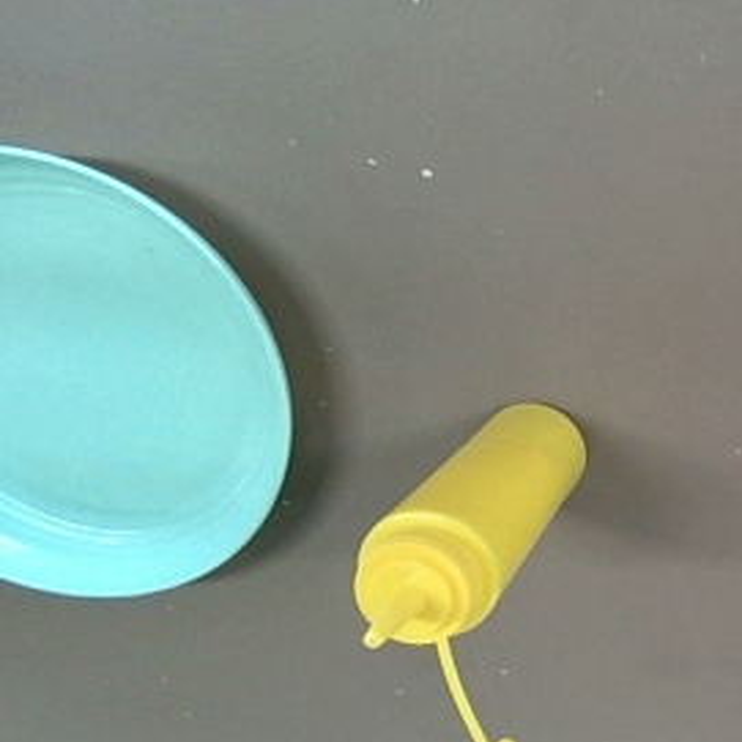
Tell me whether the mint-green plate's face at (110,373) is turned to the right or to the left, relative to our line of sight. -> to the left
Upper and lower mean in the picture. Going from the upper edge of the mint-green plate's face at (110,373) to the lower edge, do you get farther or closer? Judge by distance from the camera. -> farther
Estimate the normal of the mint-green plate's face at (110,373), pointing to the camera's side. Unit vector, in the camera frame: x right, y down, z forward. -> x=-0.40, y=0.29, z=-0.87
